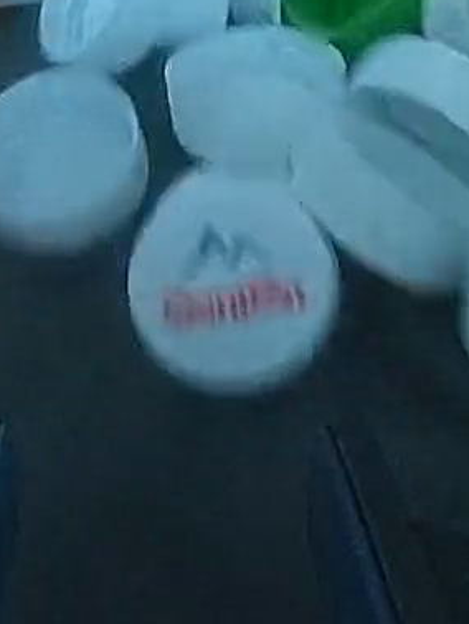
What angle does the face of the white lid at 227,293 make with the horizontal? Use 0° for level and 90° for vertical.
5°

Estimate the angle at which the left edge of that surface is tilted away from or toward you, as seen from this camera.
20° away

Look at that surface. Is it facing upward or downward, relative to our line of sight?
Up

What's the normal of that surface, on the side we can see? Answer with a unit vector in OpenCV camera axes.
x=-0.31, y=-0.36, z=-0.88

